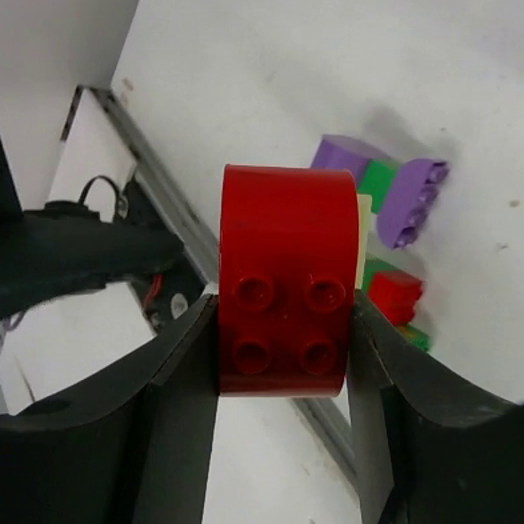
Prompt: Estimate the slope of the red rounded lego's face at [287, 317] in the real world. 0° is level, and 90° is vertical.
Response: 51°

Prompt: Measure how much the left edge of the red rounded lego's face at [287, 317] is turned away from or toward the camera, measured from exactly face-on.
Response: 3° toward

